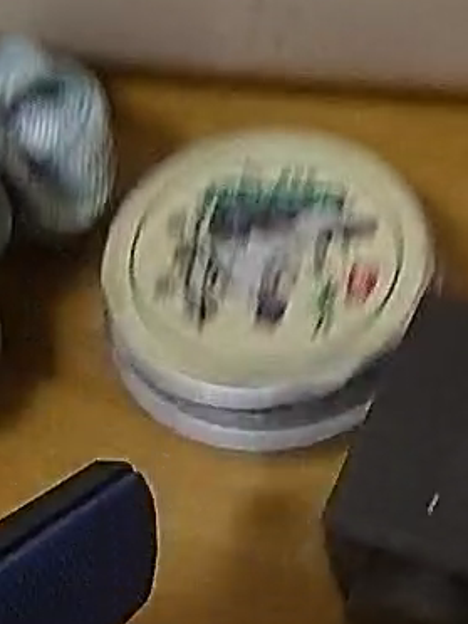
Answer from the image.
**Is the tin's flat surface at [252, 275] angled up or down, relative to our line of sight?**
Up

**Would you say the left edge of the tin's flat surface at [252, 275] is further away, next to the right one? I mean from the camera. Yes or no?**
Yes

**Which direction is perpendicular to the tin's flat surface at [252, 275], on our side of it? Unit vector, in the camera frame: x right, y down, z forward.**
x=-0.14, y=-0.56, z=-0.82

